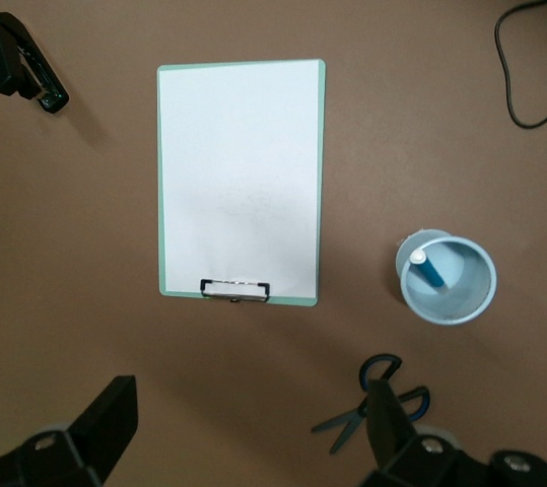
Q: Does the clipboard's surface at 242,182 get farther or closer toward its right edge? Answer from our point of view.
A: closer
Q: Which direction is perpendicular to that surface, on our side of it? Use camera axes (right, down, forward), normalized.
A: x=-0.21, y=0.09, z=-0.97
